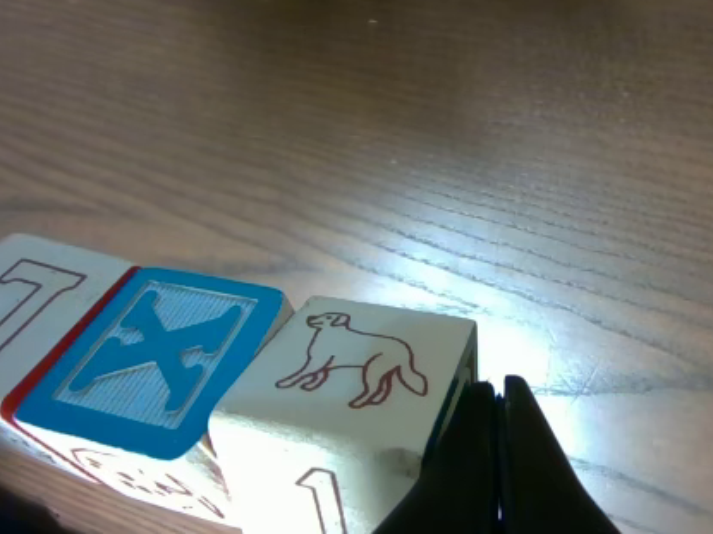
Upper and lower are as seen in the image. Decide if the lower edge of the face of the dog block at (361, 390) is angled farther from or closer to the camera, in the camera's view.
closer
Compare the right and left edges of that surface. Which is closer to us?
right
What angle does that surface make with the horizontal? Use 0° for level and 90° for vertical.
70°
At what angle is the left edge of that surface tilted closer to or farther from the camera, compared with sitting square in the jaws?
0°
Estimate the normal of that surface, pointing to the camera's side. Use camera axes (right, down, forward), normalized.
x=-0.11, y=-0.81, z=-0.58
